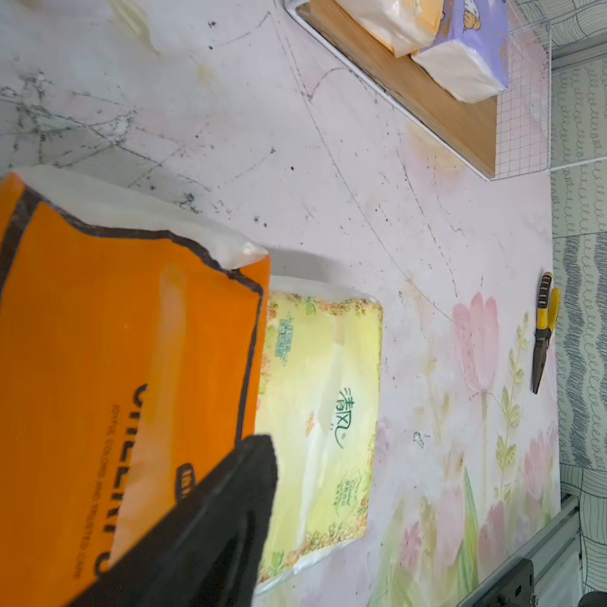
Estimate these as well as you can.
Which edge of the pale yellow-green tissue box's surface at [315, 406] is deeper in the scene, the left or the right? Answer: the right edge
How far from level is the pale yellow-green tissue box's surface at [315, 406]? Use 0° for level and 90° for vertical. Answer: 6 deg
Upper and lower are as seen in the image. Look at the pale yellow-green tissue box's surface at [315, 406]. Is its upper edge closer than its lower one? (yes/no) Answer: yes
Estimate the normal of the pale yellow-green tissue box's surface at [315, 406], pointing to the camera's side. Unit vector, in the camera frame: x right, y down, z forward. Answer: x=0.64, y=0.10, z=-0.76
